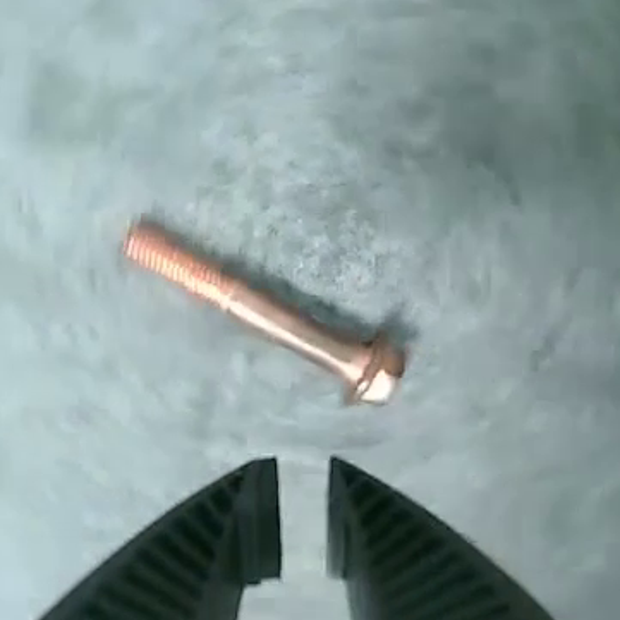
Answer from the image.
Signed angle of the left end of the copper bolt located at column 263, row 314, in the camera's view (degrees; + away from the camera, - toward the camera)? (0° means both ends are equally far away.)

-5

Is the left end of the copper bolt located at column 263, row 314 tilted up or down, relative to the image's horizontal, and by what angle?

29° up.

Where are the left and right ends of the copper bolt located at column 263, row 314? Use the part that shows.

column 126, row 236 and column 395, row 388

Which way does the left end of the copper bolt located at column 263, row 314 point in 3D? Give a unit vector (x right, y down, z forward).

[-0.86, -0.49, -0.13]

